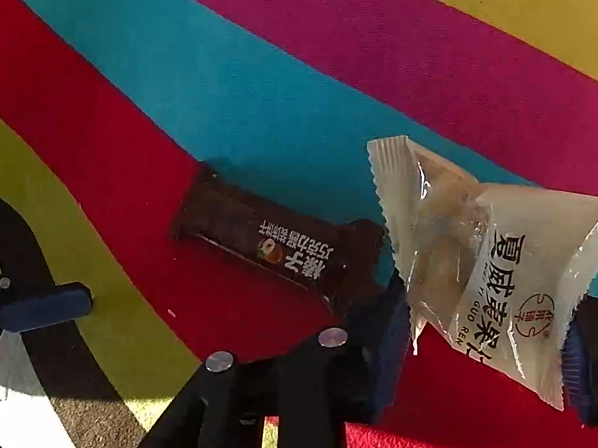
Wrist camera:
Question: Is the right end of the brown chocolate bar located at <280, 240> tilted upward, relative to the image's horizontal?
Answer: no

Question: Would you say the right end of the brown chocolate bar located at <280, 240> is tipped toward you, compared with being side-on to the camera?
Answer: yes

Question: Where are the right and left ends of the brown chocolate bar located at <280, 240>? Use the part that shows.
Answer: <380, 281> and <185, 193>

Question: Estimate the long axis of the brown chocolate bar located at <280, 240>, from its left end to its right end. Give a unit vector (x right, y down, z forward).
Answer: (0.82, 0.31, -0.48)

